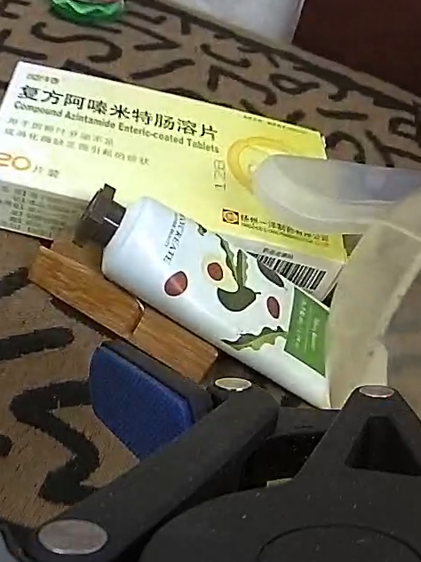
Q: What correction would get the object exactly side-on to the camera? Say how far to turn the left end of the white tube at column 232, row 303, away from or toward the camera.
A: turn it away from the camera by 18°
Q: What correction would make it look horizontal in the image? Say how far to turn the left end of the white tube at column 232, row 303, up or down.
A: turn it down by 35°
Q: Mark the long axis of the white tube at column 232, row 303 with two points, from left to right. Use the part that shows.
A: column 116, row 224 and column 344, row 384
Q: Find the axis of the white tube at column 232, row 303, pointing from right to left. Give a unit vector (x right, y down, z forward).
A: (-0.80, -0.54, -0.26)
